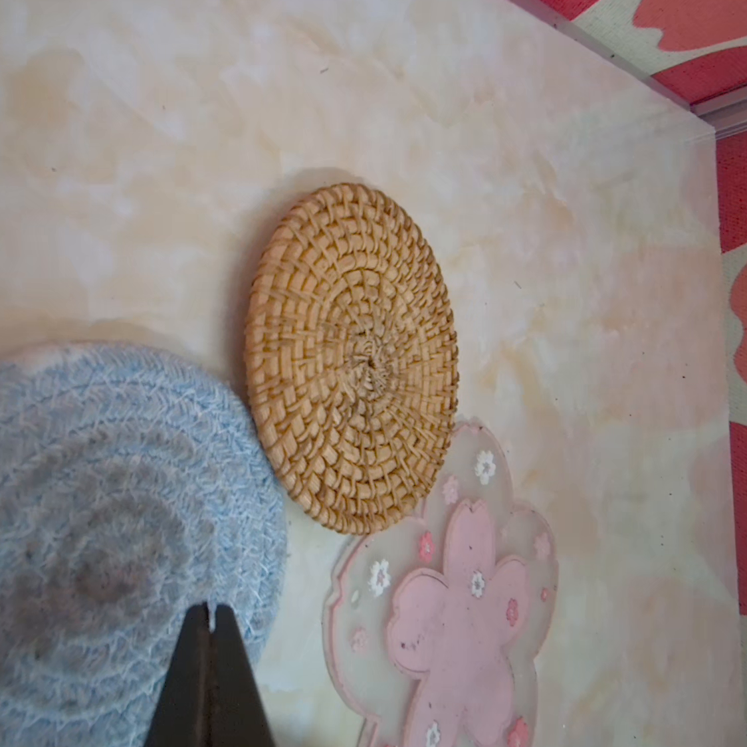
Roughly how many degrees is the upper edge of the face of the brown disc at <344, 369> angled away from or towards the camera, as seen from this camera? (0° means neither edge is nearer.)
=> 0 degrees.
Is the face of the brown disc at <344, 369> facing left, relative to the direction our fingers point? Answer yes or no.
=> No.
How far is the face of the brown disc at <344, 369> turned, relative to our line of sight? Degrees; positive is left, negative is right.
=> -49
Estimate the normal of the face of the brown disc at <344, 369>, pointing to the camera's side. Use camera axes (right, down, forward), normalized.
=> [0.79, 0.00, -0.62]
